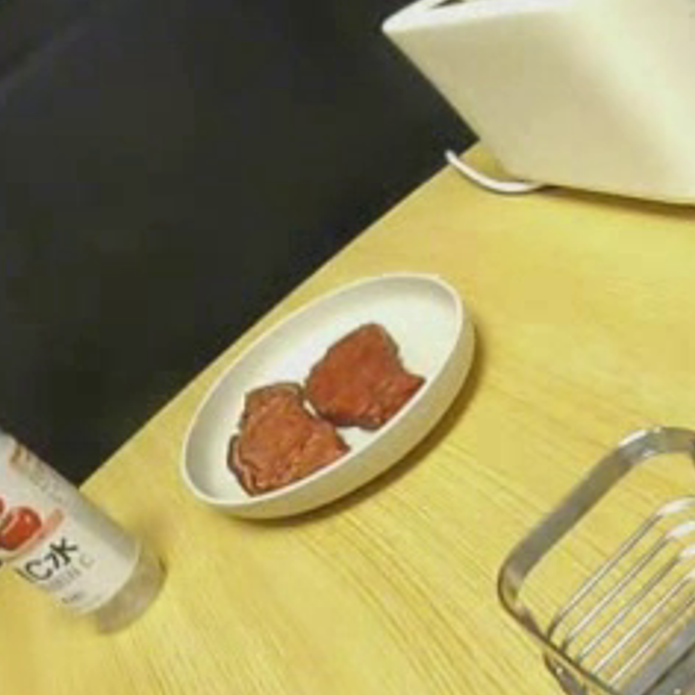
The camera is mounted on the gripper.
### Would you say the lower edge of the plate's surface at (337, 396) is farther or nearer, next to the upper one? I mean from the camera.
Nearer.

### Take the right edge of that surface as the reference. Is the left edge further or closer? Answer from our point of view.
Further.

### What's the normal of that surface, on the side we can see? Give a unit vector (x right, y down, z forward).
x=-0.59, y=-0.65, z=-0.49

